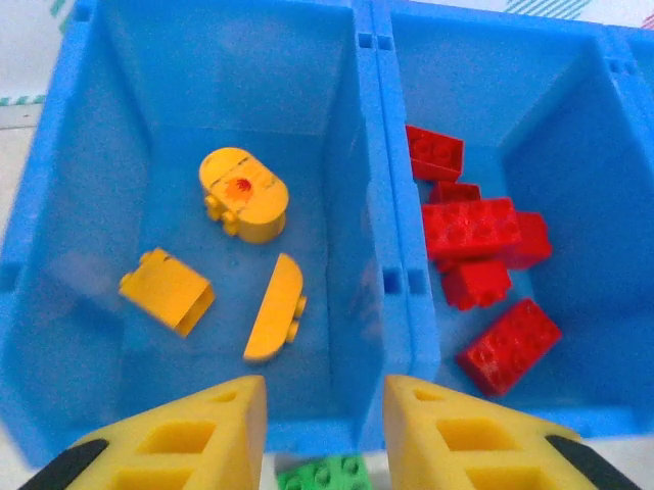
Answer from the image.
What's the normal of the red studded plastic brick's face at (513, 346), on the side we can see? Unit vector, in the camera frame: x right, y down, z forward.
(0.12, -0.41, -0.91)

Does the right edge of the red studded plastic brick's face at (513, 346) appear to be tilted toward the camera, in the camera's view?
No

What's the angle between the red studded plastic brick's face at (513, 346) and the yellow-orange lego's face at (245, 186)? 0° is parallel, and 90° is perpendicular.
3 deg

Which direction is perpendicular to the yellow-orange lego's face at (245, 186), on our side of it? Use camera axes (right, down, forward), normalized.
(0.14, -0.35, -0.93)

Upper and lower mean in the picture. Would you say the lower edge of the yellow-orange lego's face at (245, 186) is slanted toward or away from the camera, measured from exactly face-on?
Toward

